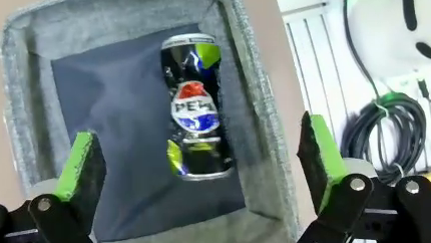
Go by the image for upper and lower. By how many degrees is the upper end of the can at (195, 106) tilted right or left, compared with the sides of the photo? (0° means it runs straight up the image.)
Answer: 5° left
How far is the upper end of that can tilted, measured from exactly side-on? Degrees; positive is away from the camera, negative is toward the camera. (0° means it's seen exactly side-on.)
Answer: 0
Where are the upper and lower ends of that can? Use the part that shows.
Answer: (188, 33) and (201, 180)
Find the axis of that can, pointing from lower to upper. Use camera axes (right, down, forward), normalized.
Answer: [-0.10, -0.99, -0.04]
